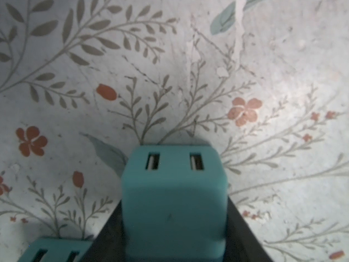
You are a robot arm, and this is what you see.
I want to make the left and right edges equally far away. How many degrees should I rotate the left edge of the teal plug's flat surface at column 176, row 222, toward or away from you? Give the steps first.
Normal (right, down, forward): (-0.01, 0.32, -0.95)
Result: 0 degrees.
